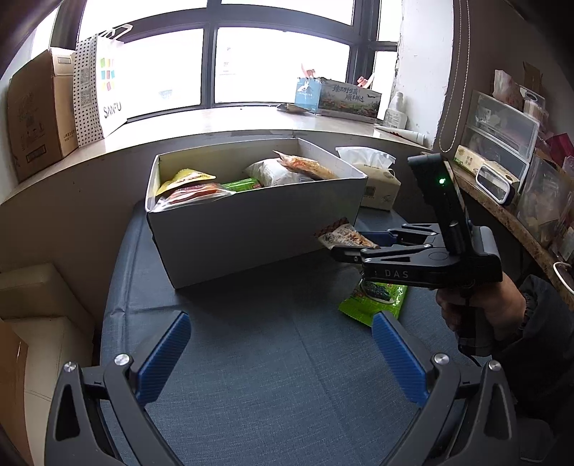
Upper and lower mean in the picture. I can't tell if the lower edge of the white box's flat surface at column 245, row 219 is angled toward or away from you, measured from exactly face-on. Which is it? away
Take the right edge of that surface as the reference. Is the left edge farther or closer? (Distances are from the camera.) closer
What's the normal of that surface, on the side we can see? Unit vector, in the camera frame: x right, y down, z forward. (0.45, 0.57, -0.69)
